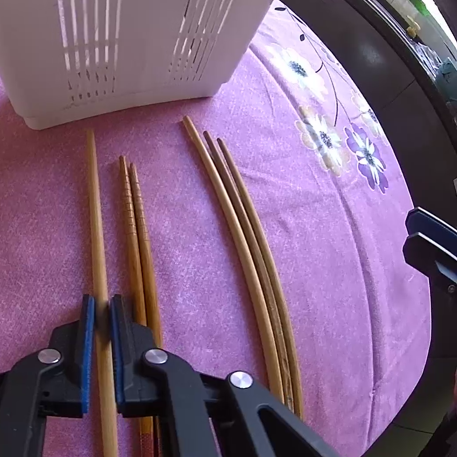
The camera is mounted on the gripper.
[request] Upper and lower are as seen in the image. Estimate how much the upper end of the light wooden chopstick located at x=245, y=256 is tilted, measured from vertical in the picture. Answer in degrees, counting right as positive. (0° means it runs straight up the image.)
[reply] -18
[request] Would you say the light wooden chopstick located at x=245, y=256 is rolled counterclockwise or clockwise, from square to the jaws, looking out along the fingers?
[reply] counterclockwise
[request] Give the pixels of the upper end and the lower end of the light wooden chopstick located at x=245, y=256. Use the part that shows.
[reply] x=184, y=116 and x=277, y=404
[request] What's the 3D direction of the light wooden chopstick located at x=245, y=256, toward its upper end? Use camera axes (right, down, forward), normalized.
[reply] x=-0.35, y=-0.93, z=0.09
